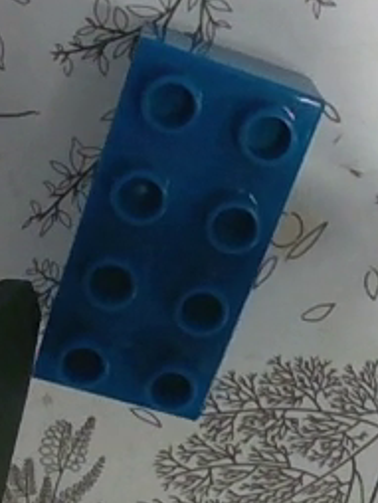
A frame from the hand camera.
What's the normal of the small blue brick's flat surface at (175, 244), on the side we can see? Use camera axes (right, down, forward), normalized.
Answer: x=0.01, y=0.36, z=-0.93
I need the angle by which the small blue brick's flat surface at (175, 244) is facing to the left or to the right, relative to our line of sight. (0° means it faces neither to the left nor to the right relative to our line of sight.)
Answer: To the left by 1°.
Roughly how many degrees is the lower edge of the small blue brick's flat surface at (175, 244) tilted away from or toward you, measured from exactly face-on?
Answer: Away from me by 21°.
